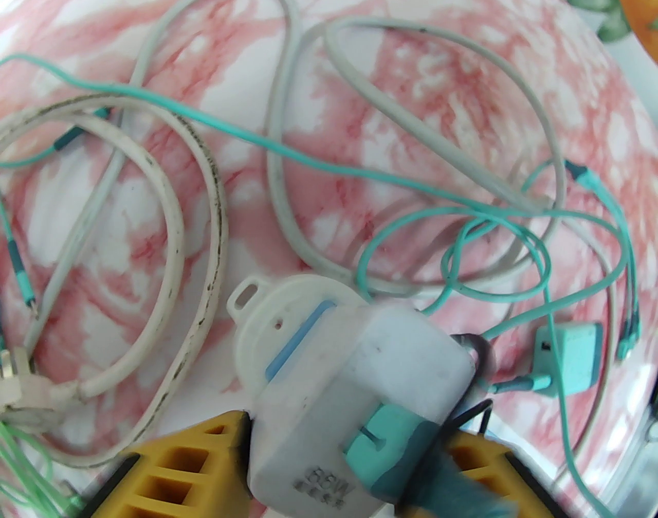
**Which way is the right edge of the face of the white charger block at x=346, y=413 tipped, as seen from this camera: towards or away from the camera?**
Away.

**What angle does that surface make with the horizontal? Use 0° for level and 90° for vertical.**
6°.

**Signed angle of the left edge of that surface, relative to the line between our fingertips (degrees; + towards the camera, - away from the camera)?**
4

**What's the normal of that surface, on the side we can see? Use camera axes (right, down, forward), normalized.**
(0.14, -0.04, -0.99)

